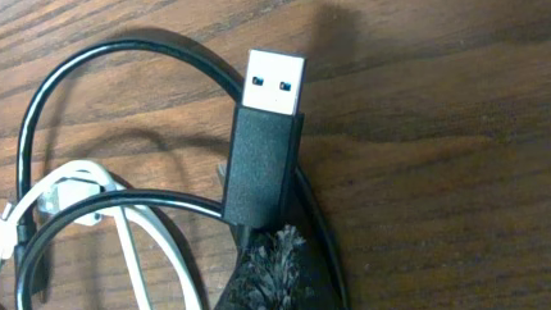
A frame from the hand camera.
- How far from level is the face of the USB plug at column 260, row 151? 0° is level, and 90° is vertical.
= 16 degrees.
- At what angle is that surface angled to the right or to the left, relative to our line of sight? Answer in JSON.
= {"direction": "left", "degrees": 13}
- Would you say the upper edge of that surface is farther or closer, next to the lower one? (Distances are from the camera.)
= Closer.
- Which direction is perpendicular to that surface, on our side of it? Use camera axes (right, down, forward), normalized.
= (-0.19, 0.18, -0.97)
